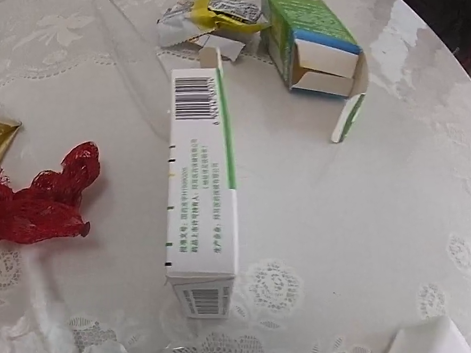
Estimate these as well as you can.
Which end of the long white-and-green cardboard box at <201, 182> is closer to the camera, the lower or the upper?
Lower
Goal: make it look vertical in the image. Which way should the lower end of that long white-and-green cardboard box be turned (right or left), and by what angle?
Turn it left by 2 degrees
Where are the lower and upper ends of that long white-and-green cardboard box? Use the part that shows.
<199, 318> and <192, 48>
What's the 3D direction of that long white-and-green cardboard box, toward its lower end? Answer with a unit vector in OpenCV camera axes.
(0.04, 0.83, -0.56)
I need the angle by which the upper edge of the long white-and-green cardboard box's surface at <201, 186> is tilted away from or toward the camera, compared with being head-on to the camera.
Away by 33 degrees
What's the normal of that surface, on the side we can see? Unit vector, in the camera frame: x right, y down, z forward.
(0.07, -0.57, -0.82)
